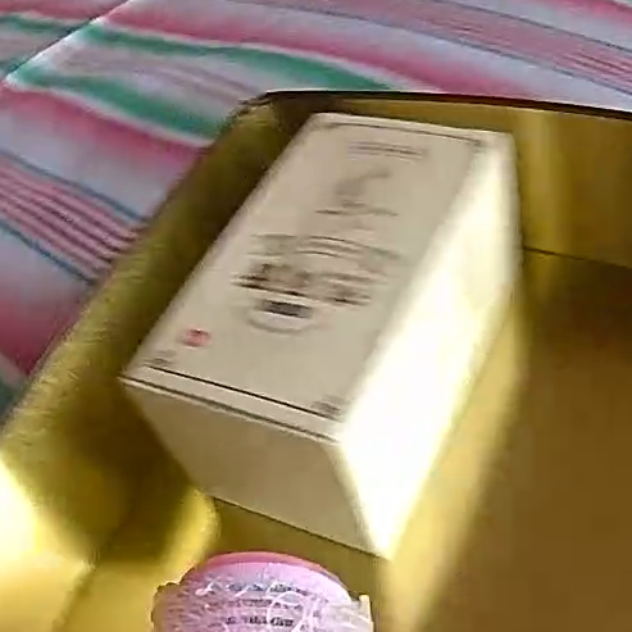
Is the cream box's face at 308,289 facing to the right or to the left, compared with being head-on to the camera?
to the left

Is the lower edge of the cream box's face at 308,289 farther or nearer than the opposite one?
nearer

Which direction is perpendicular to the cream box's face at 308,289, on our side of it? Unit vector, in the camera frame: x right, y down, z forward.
[-0.23, -0.66, -0.72]

